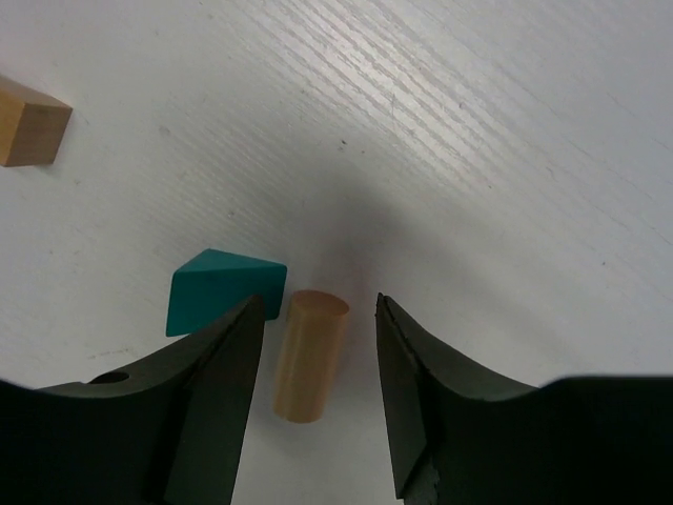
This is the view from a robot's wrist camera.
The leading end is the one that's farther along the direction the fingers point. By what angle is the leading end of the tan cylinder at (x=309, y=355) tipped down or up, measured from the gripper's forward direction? Up by 55 degrees.
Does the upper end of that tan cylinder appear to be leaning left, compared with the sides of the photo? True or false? False.
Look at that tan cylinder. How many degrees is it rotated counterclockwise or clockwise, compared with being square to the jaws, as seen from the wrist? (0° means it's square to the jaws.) Clockwise by 13 degrees.
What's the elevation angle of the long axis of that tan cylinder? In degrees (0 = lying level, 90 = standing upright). 1 degree.
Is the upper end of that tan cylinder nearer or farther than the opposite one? Nearer.
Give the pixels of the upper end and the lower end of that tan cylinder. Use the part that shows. (x=322, y=292) and (x=295, y=422)
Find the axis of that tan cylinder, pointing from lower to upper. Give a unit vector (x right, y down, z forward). [0.20, -0.95, -0.25]
